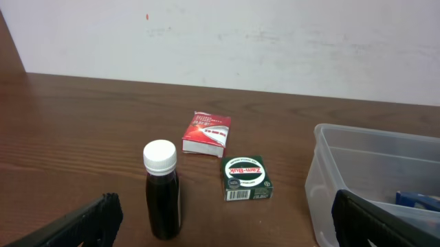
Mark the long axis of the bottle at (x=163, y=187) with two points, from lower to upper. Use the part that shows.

(x=166, y=239) and (x=160, y=140)

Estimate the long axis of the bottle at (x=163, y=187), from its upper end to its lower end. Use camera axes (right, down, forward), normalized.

[-0.07, 0.91, 0.41]

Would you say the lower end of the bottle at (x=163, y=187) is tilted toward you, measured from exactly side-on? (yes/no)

no

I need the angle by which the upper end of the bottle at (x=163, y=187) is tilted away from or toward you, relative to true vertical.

7° away from me

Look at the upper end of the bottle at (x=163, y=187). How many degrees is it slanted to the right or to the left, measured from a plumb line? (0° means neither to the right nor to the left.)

2° to the right

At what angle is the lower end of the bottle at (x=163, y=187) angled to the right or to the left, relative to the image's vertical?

3° to the right

